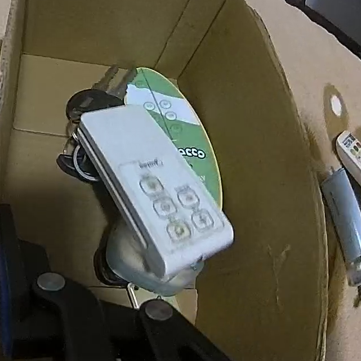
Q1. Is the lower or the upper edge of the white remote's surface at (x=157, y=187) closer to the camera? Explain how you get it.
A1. Normal (right, down, forward): (0.30, -0.55, -0.78)
Result: the lower edge

